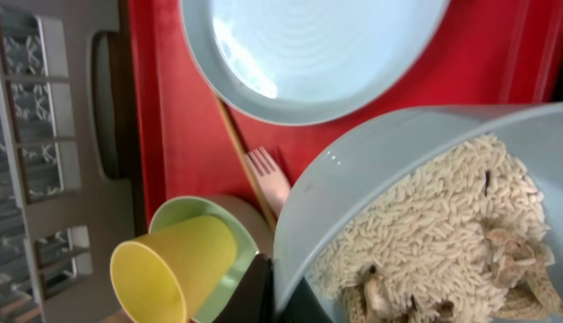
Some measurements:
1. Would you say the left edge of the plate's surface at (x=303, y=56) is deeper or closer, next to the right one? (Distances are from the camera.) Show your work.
Normal (right, down, forward): (-0.39, 0.20, -0.90)
Result: deeper
